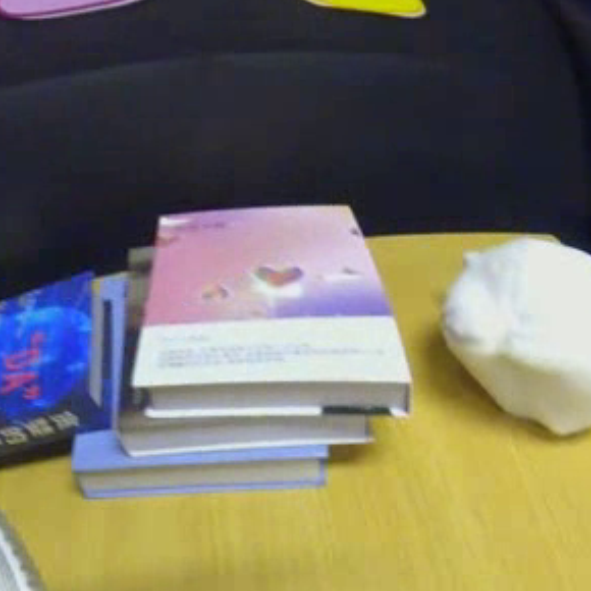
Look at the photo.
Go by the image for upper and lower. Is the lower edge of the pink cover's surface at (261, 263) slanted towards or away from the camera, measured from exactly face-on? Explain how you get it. Normal (right, down, forward): [-0.05, -0.82, -0.57]
Result: Towards
